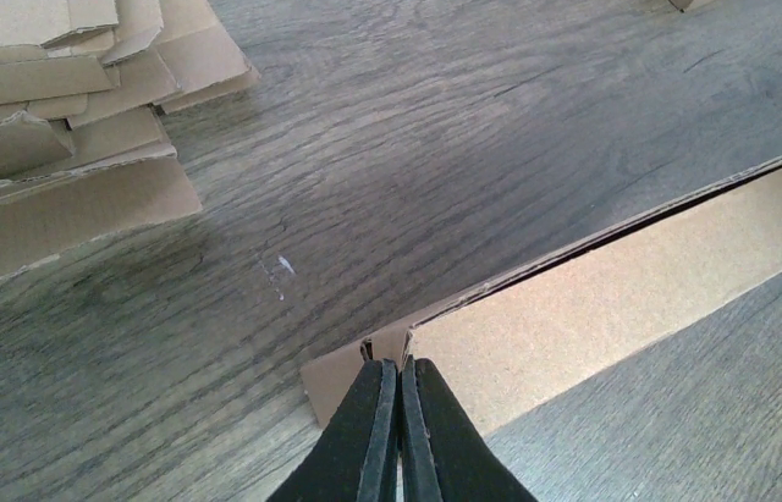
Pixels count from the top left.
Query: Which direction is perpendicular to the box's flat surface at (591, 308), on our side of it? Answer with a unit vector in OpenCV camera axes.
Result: [0.31, -0.23, -0.92]
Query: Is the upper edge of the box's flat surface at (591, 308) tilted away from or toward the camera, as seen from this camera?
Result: Away
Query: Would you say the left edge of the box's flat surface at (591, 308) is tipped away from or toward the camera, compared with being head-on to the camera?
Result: Toward
